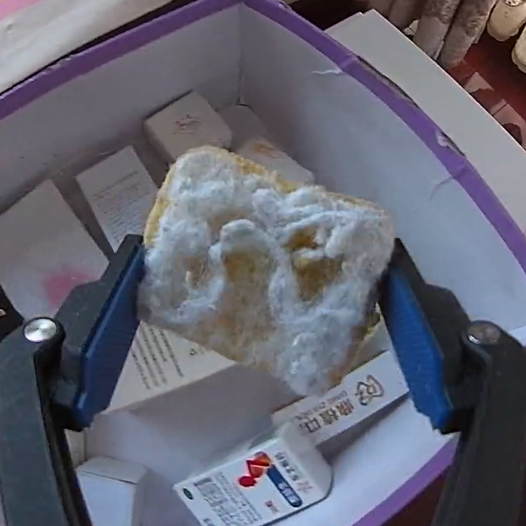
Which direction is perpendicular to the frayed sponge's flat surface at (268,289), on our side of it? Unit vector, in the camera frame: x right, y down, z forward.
(-0.05, -0.12, -0.99)
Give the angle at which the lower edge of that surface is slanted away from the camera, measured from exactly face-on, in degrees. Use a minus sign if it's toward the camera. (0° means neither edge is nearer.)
-3
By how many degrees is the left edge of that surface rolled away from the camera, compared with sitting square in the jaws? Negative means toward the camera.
3
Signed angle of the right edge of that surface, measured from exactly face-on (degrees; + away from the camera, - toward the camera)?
-2
